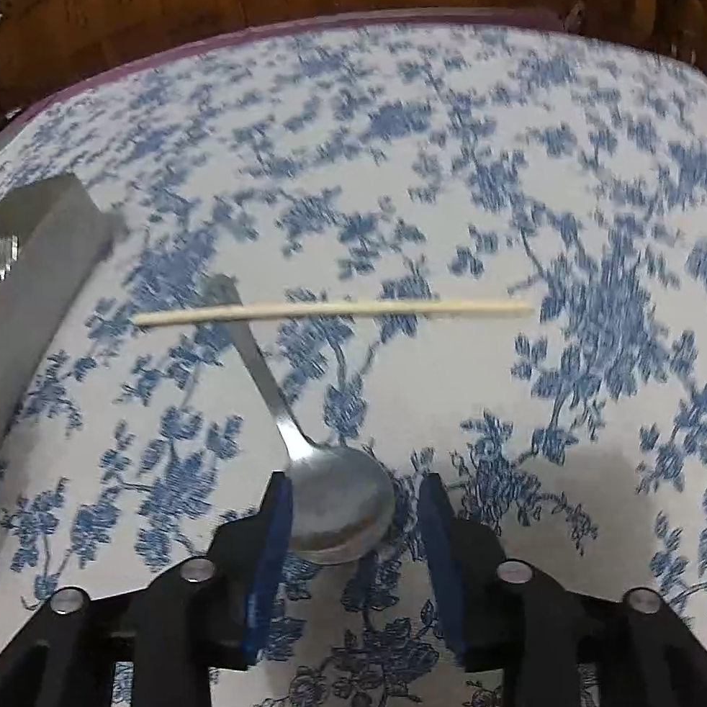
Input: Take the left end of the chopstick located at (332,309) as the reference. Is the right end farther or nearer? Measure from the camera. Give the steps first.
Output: Ends: right (533,308); left (132,320)
Axis, left to right (right, down, forward): [0.99, -0.01, -0.16]
Result: nearer
